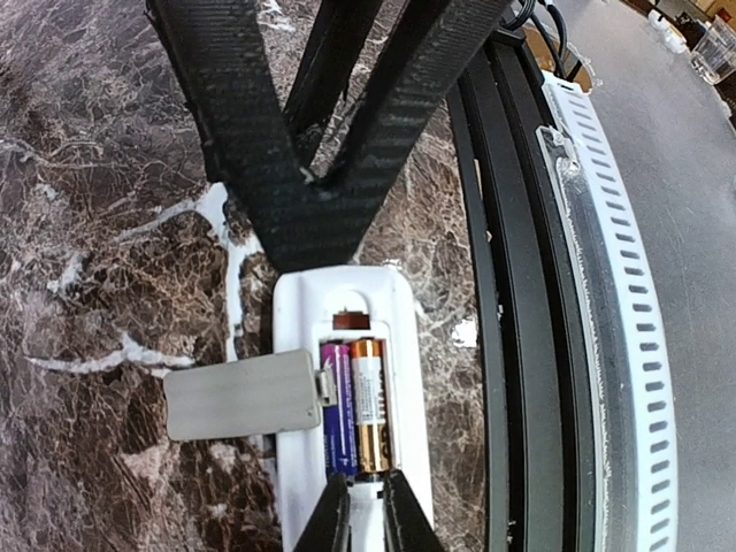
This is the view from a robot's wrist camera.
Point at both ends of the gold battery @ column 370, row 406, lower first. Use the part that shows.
column 376, row 473 and column 364, row 339
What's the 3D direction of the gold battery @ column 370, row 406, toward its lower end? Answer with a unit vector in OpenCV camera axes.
x=0.09, y=0.95, z=-0.31
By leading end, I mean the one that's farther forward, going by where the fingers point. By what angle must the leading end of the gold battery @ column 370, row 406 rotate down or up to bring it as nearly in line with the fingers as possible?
turn it 48° down
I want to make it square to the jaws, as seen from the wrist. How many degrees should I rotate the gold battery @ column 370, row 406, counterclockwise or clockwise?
turn it 6° clockwise
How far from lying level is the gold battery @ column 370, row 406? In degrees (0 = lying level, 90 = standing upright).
3°
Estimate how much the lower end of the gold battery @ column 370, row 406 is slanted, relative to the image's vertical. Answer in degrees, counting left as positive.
-5
